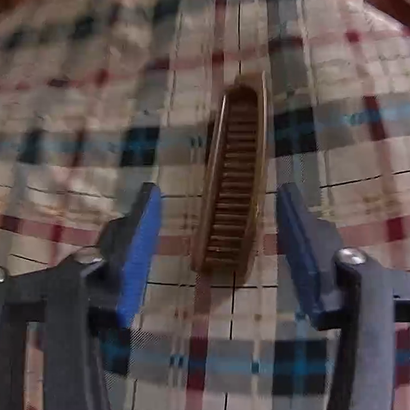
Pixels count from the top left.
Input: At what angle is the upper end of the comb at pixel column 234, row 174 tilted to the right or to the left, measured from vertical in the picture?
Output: 8° to the right
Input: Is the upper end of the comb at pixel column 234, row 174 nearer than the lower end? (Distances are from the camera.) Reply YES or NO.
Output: NO
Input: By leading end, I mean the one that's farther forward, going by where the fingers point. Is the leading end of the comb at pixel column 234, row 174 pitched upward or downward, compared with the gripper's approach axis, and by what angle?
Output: 42° upward
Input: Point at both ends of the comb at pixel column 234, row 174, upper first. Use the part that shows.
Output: column 248, row 72 and column 218, row 275
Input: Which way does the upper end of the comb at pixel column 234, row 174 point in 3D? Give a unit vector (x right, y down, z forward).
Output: [0.17, -0.95, 0.28]
